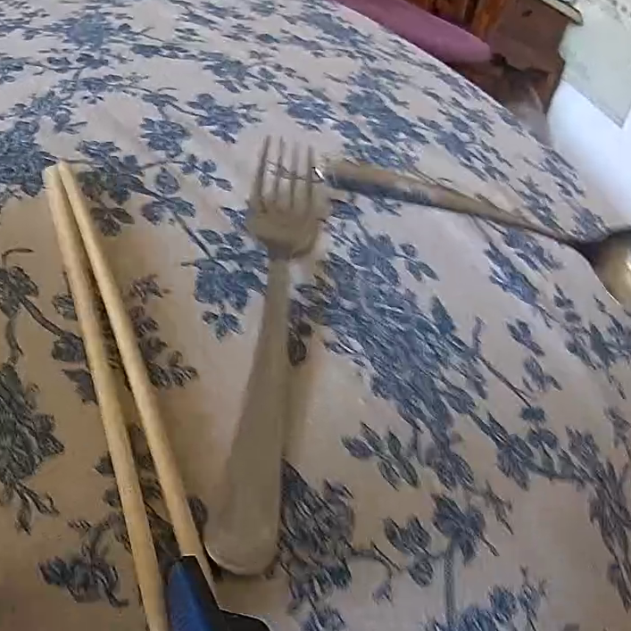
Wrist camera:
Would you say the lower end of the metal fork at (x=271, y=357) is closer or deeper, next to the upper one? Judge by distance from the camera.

Closer.

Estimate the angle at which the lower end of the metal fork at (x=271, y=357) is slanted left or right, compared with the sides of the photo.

Left by 8°.

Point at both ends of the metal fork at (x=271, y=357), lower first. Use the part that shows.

(x=231, y=572) and (x=290, y=140)

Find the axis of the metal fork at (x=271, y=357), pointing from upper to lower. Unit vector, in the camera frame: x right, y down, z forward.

x=-0.05, y=0.70, z=-0.71

